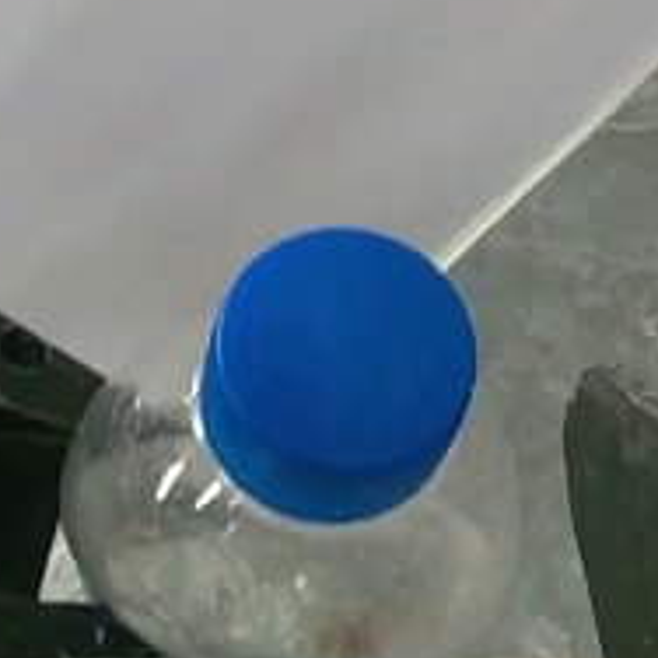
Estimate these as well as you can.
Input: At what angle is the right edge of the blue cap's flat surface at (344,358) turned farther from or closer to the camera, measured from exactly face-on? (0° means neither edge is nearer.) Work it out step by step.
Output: Normal (right, down, forward): x=0.06, y=-0.33, z=-0.94
Result: 4° farther from the camera
